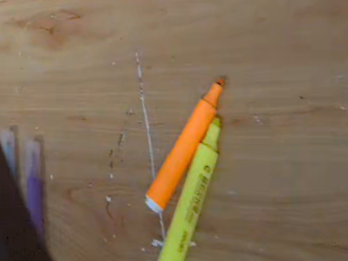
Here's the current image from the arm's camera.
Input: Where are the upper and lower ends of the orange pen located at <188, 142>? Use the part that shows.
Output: <223, 77> and <151, 209>
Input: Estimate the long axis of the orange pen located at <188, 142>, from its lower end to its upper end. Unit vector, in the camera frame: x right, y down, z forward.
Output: (0.54, -0.83, 0.14)
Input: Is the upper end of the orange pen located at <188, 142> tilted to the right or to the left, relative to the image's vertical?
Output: Right.
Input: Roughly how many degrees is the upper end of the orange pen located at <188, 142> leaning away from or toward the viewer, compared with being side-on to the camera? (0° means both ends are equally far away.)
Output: Away by 8 degrees.
